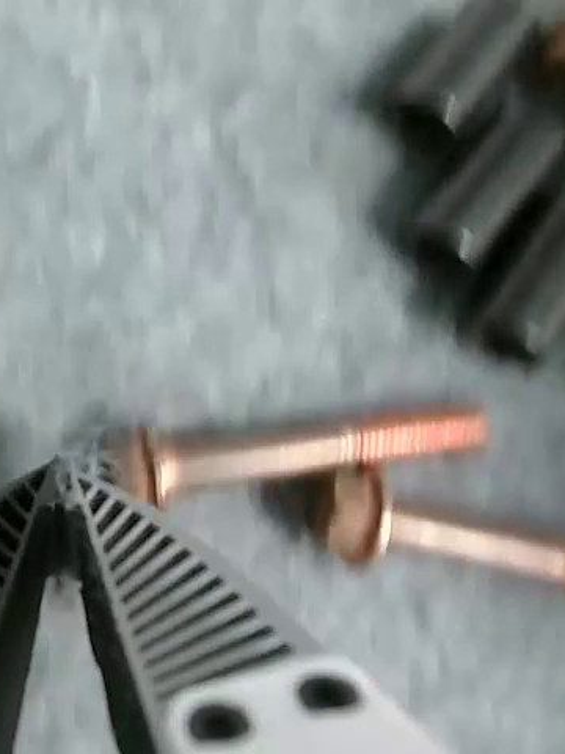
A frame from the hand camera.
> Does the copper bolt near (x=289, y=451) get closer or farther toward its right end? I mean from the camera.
Farther
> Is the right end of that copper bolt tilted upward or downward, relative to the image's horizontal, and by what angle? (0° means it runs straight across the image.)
Up by 7°
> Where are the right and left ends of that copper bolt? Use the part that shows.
(x=486, y=426) and (x=116, y=473)
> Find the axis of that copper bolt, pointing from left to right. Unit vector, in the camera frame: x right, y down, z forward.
(0.95, -0.12, 0.30)
